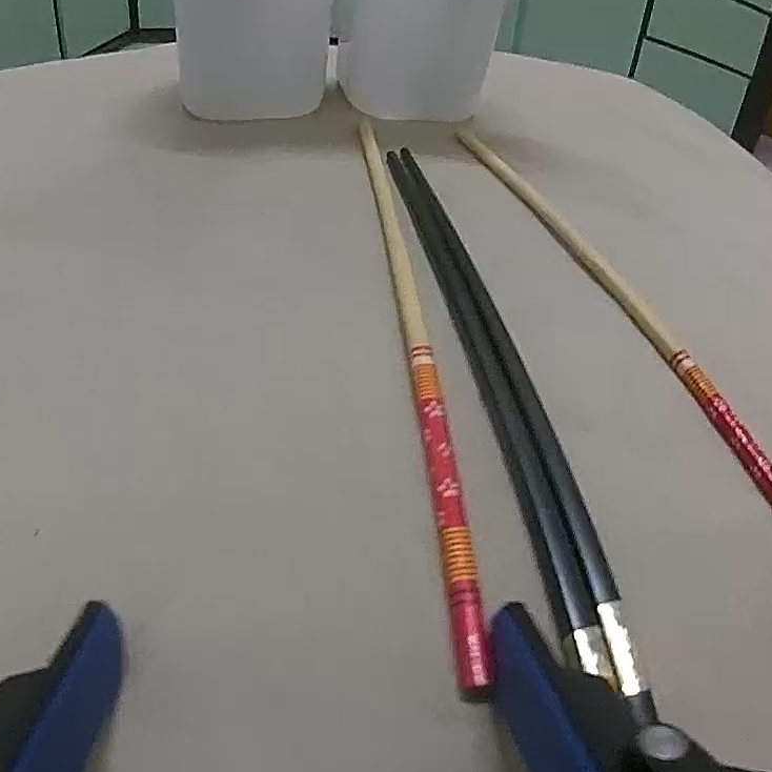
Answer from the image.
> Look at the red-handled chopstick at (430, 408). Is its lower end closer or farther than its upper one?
closer
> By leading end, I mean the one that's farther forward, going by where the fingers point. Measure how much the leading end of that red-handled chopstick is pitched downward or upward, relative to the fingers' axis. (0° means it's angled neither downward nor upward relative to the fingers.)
upward by 37°
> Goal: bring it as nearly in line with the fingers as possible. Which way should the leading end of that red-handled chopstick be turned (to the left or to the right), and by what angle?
turn it to the right by 2°
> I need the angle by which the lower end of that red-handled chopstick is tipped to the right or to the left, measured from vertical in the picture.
to the right by 11°
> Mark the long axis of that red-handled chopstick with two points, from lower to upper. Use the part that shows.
(479, 699) and (363, 121)
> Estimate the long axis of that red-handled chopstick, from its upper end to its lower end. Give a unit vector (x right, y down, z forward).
(0.11, 0.72, -0.69)
